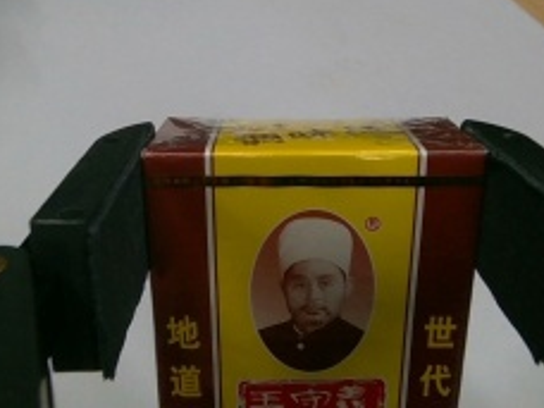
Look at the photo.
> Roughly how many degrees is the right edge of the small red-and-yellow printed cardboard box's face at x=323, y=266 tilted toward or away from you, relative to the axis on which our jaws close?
0°.
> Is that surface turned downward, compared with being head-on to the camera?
Yes.
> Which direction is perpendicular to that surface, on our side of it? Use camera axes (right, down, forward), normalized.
(0.02, 0.43, -0.90)
